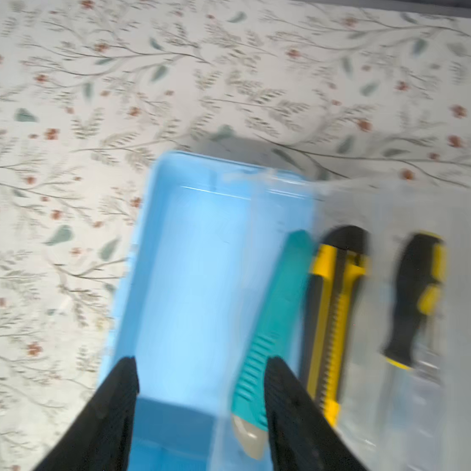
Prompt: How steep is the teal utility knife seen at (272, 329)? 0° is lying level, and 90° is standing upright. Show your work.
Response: Ends: lower (232, 445); upper (306, 231)
Axis, upper to lower (right, down, forward): [-0.39, 0.89, -0.25]
Up: [0.08, -0.18, -0.98]
Result: 4°

